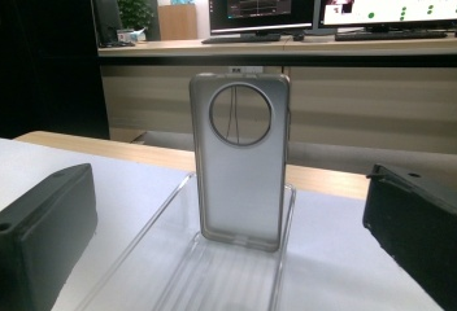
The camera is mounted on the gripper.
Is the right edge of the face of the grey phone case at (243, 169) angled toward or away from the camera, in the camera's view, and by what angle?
toward by 13°
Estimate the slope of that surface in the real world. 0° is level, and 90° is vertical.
89°
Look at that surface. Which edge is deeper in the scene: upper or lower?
lower
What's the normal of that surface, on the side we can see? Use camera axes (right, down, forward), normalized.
x=-0.24, y=0.44, z=-0.86
